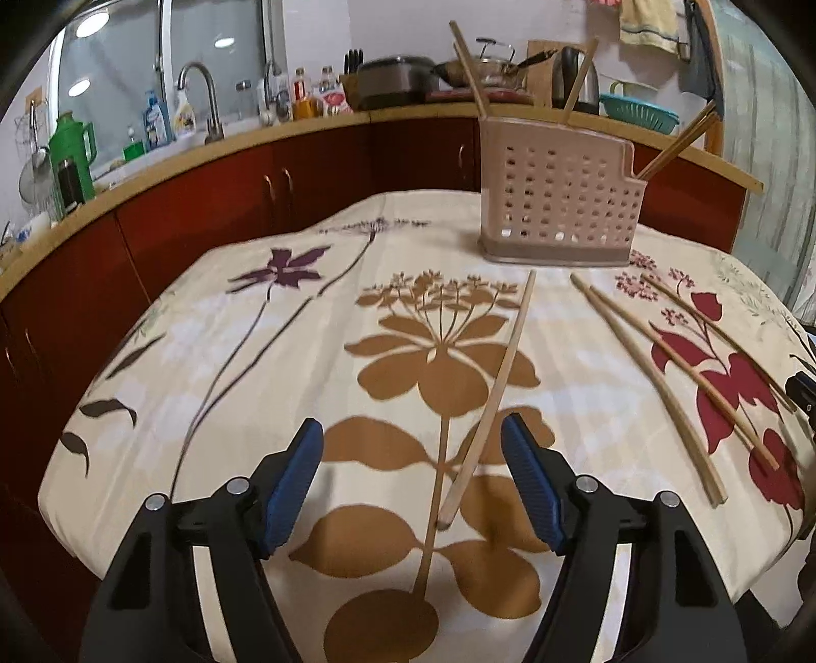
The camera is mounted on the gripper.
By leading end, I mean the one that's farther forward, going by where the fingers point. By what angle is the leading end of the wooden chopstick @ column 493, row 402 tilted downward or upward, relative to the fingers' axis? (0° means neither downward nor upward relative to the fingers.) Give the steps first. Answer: Ends: upper column 534, row 270; lower column 440, row 529
Axis, lower to upper (right, down, forward): x=0.44, y=-0.59, z=0.68
Fingers: x=-0.01, y=-0.23, z=0.97
Result: 28° upward
